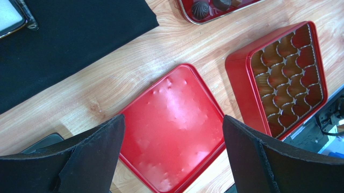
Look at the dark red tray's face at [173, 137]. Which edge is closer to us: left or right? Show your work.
Normal (right, down, forward): [0.37, 0.11, -0.92]
Result: The left edge
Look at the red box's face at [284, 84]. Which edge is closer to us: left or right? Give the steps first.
Normal (right, down, forward): [0.30, 0.08, -0.95]
Result: The left edge
